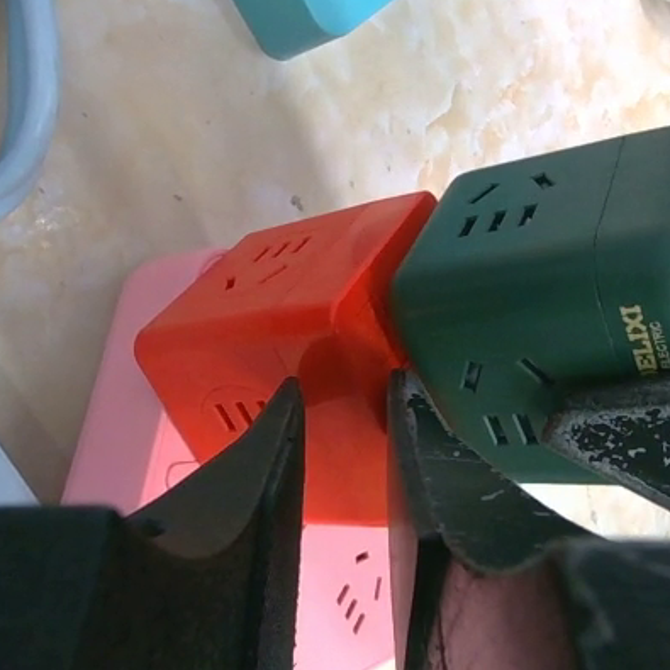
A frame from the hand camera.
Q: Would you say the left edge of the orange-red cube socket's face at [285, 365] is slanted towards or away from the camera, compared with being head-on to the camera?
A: Away
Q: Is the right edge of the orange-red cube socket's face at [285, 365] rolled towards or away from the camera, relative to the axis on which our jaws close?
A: Towards
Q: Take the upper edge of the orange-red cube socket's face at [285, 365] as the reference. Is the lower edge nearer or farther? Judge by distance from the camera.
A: Farther
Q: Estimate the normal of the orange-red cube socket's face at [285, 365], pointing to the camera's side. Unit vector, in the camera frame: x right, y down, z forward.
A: (-0.46, 0.40, -0.79)
